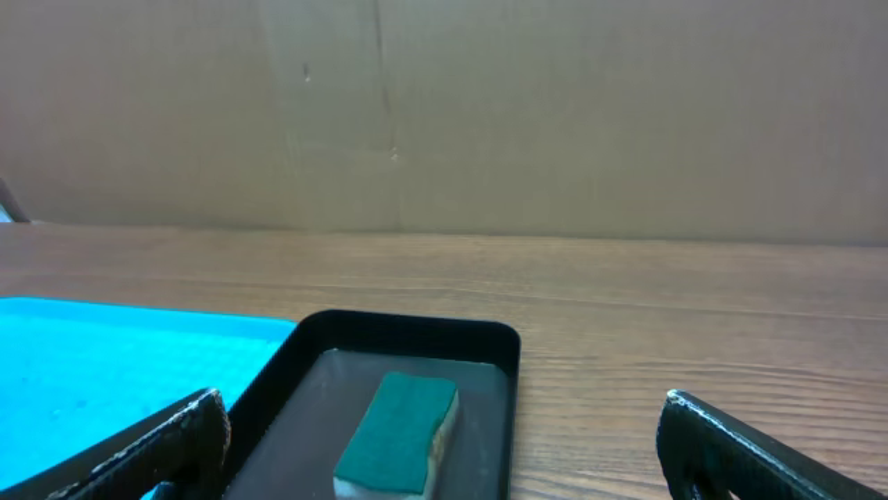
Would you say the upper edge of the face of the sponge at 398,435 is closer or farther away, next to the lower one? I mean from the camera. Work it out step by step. Normal (right, down, forward): x=-0.04, y=-0.90, z=-0.43
Result: farther away
